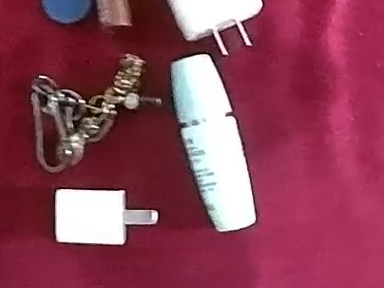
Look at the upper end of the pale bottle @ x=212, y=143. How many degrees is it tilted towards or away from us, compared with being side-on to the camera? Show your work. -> Ends: upper x=189, y=56; lower x=236, y=229
Axis, lower to upper (right, down, forward): [-0.25, -0.97, 0.01]
Result: 0°.
